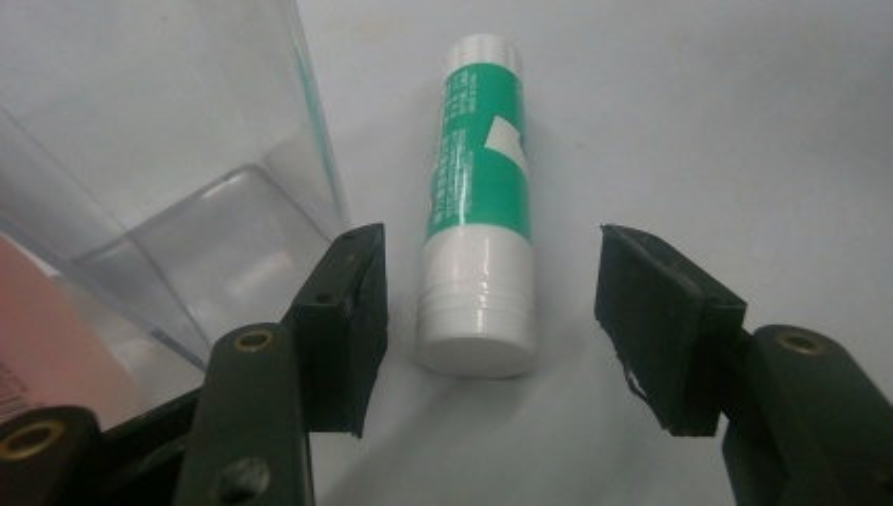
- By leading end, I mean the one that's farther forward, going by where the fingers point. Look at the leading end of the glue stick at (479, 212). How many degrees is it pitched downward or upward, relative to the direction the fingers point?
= 41 deg up
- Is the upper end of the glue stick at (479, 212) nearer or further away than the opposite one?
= further away
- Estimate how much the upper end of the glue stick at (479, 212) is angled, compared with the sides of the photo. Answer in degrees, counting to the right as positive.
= 2
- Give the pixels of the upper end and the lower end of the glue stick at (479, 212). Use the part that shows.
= (486, 36) and (473, 376)
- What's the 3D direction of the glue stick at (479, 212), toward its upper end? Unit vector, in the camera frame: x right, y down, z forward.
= (0.07, -0.85, 0.52)
